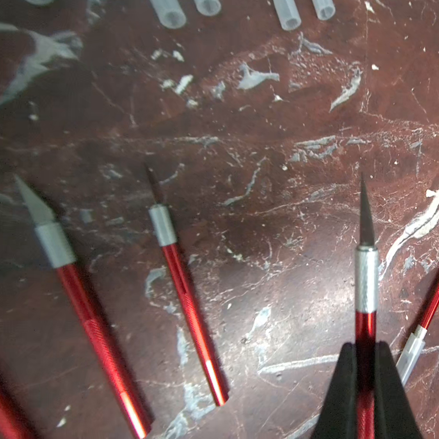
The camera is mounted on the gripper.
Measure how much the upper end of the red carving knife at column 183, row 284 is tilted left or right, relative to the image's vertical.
18 degrees left
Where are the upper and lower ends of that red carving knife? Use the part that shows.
column 144, row 167 and column 223, row 405
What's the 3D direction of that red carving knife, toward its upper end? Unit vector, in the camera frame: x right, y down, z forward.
x=-0.28, y=-0.96, z=-0.05
